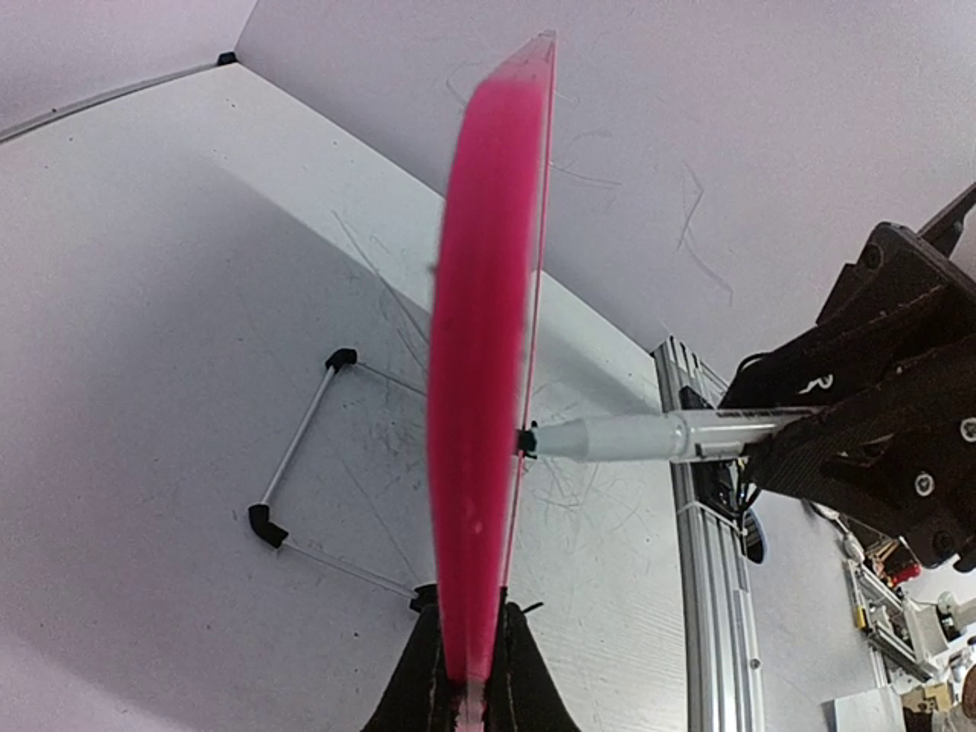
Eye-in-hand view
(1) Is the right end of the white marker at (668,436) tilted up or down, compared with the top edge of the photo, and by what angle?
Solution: Up by 5 deg.
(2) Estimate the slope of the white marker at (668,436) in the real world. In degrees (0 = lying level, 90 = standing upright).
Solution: 25 deg.
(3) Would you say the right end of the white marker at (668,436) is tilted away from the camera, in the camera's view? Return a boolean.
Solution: True
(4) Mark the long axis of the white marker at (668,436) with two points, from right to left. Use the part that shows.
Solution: (815,421) and (520,447)
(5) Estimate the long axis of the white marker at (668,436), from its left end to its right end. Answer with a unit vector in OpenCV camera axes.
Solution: (0.97, -0.01, 0.24)
